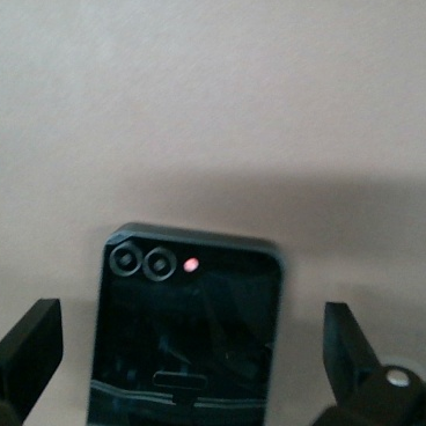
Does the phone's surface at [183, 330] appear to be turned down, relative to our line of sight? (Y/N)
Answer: Y
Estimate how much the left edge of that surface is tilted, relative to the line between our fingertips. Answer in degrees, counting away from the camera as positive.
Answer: 3
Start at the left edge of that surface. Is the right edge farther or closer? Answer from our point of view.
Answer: closer
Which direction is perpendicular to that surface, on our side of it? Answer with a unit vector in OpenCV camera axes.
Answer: x=-0.08, y=0.22, z=-0.97
